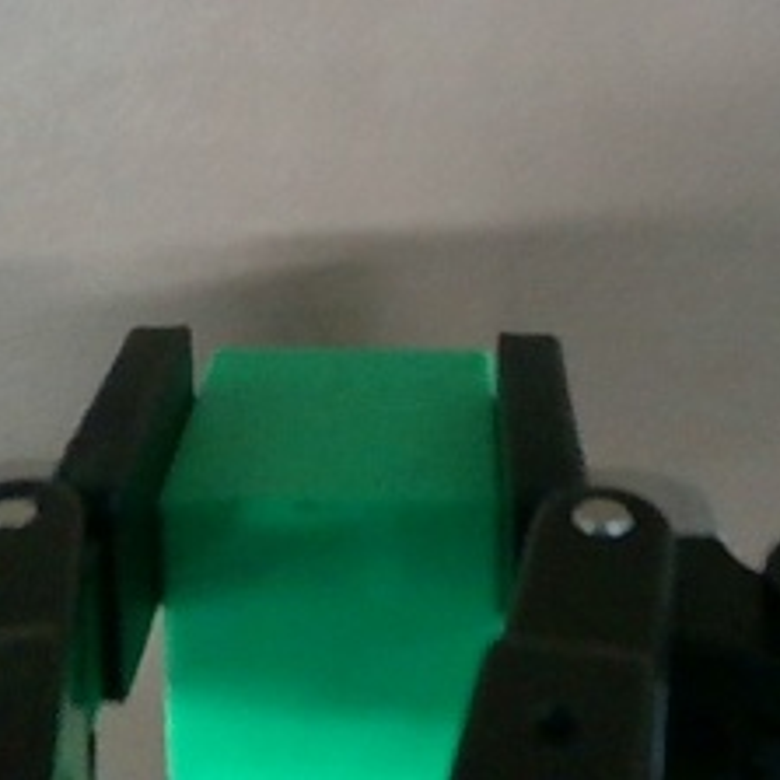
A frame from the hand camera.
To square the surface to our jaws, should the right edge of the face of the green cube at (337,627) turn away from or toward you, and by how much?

Turn it 3 degrees away from me

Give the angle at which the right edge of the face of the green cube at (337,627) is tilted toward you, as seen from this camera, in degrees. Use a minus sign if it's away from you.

8

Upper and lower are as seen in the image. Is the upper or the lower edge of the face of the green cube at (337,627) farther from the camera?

The lower edge

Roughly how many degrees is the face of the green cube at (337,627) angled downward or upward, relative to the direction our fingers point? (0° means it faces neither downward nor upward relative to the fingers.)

1 degree downward

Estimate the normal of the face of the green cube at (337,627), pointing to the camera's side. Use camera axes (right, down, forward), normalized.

[-0.08, 0.41, -0.91]

